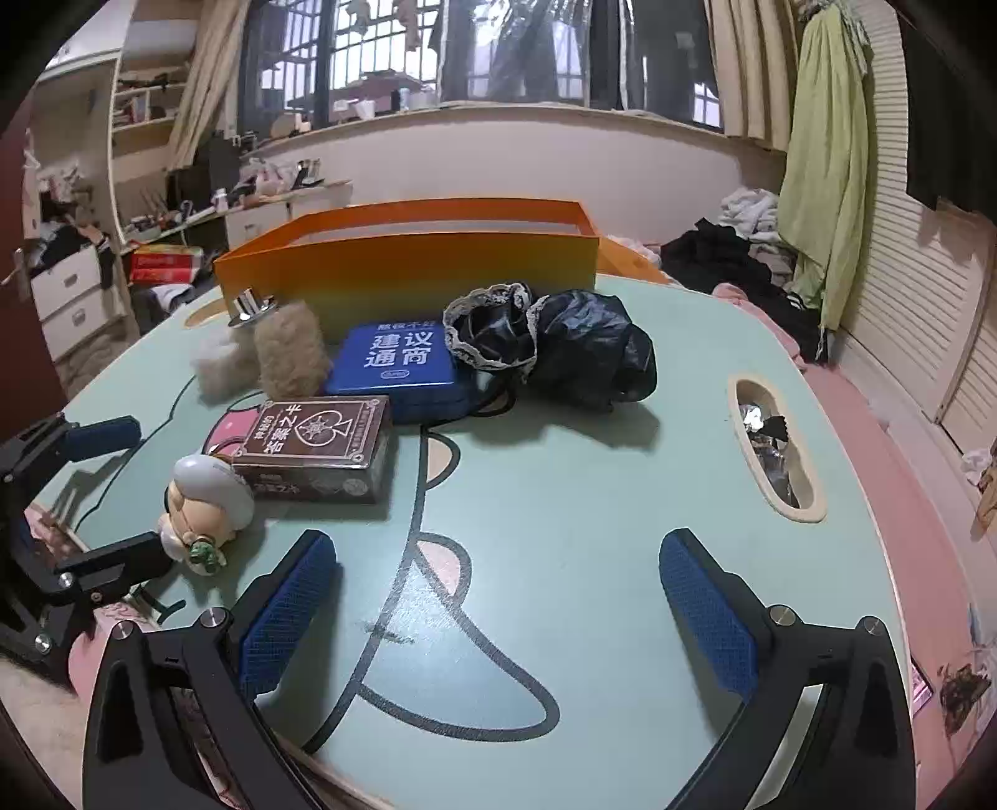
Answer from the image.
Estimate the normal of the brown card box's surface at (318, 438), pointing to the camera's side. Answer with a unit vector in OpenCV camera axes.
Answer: [0.05, -0.78, -0.63]
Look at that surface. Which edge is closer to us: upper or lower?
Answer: lower
